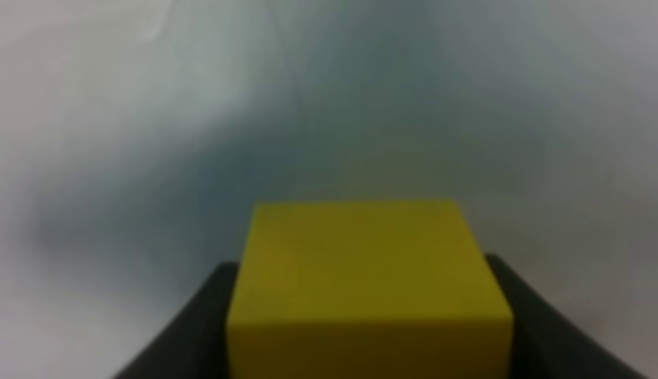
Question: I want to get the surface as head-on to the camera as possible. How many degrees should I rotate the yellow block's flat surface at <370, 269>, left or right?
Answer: Turn it left by 2°

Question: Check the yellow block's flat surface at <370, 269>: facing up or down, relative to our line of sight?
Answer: Up

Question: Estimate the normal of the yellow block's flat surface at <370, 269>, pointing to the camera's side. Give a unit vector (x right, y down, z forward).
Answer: (-0.01, -0.89, -0.45)

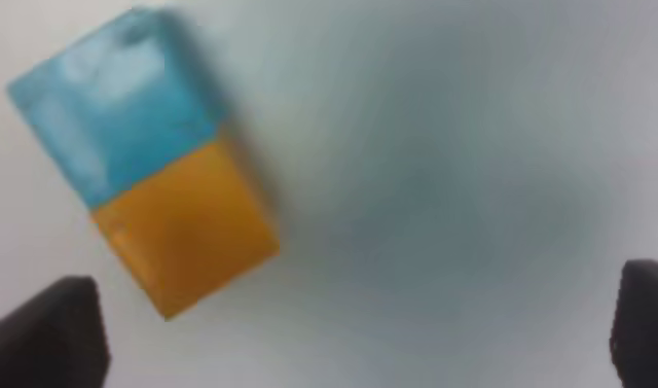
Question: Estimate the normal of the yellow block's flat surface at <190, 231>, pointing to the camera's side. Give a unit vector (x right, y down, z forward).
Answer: (0.12, 0.24, -0.96)

